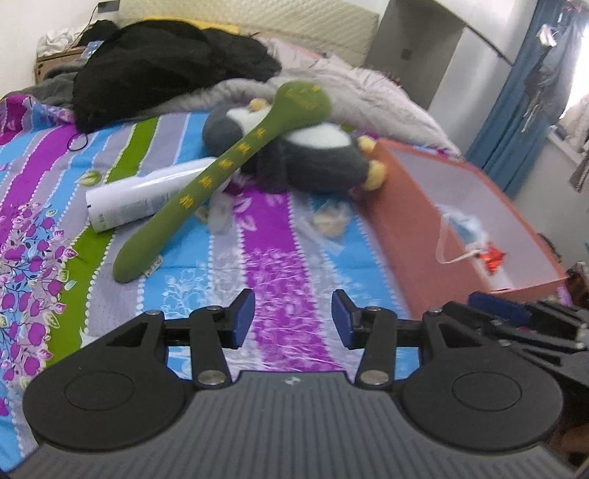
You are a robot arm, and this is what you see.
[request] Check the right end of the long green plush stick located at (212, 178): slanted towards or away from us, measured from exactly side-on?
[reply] away from us
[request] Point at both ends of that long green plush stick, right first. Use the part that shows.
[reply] (321, 88) and (115, 280)
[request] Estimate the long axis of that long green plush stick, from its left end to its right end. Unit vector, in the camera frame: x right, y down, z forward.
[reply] x=0.54, y=-0.71, z=0.45
